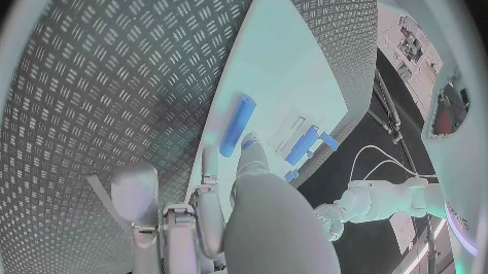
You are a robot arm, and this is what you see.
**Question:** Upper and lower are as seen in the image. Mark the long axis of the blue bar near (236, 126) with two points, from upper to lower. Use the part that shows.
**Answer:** (250, 97) and (223, 155)

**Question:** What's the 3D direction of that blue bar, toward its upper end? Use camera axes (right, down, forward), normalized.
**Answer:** (0.48, -0.72, -0.50)

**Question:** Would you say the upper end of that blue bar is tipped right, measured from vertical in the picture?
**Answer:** yes

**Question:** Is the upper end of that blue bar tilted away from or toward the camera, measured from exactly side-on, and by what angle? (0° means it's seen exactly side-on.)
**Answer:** 30 degrees toward

